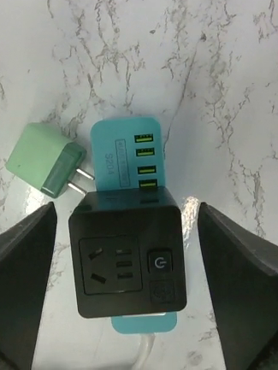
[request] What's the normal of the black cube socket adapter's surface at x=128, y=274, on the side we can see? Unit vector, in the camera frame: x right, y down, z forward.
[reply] (-0.02, 0.16, -0.99)
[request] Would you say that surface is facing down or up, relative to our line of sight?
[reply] down
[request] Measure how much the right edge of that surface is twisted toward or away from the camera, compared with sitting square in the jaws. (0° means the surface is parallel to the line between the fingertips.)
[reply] 2 degrees toward the camera
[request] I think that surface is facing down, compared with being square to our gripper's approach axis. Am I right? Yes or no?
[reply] no
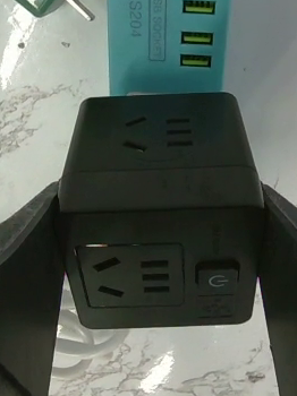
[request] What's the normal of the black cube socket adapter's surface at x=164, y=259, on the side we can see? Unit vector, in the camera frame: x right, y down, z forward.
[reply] (-0.04, 0.67, -0.74)
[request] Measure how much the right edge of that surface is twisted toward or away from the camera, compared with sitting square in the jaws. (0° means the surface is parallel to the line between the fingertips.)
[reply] 0 degrees
